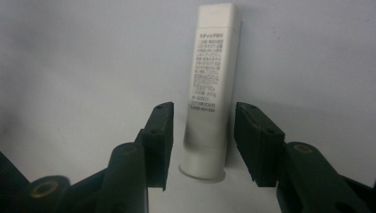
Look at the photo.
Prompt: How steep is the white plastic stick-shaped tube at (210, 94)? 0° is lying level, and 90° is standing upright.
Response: 2 degrees

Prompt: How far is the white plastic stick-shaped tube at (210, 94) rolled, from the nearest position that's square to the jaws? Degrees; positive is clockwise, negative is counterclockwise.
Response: 5

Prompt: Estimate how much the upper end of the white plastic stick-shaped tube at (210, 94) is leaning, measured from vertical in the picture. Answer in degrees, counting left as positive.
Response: -6

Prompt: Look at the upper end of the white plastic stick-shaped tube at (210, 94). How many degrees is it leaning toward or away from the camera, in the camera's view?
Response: 1 degree toward

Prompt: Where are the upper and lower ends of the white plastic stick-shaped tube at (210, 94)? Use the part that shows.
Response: (219, 3) and (200, 181)

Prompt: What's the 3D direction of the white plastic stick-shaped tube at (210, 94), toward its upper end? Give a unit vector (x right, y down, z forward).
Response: (0.09, -0.99, -0.08)

